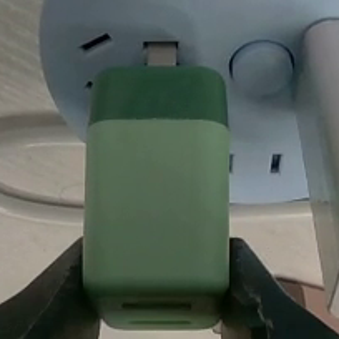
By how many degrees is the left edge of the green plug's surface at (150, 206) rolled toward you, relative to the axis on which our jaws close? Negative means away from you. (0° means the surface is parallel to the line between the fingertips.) -2
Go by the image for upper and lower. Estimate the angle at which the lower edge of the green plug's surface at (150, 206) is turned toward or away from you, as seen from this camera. 10° toward
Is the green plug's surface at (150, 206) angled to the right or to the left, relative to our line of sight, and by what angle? 6° left
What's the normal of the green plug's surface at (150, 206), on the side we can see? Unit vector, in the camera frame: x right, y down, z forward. [-0.07, -0.23, -0.97]
